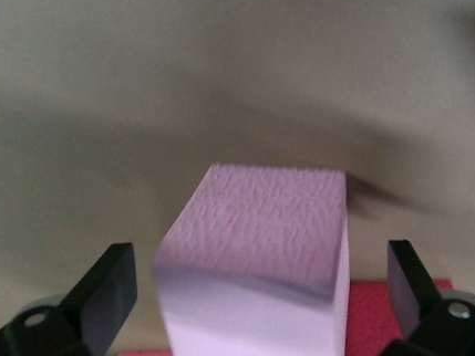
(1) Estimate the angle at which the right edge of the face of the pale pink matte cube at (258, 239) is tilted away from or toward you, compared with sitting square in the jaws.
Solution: Toward by 2°
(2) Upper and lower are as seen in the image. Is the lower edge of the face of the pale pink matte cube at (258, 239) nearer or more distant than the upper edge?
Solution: Nearer
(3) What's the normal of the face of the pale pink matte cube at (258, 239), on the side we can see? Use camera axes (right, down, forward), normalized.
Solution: [-0.10, -0.84, -0.53]
